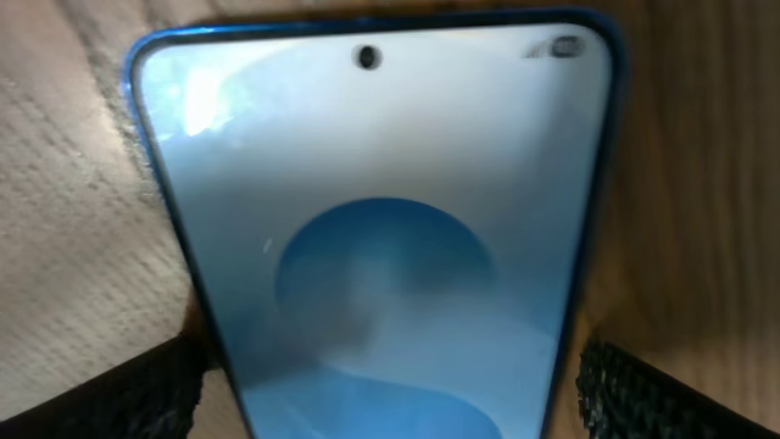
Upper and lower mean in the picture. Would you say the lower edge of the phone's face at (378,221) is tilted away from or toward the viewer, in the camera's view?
away from the viewer
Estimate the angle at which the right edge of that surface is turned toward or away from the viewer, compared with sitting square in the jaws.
1 degree away from the viewer
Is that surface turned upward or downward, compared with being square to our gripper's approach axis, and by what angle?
0 degrees
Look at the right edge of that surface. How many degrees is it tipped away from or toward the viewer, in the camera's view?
1 degree toward the viewer
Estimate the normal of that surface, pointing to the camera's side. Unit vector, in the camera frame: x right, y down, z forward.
x=0.00, y=0.45, z=-0.90
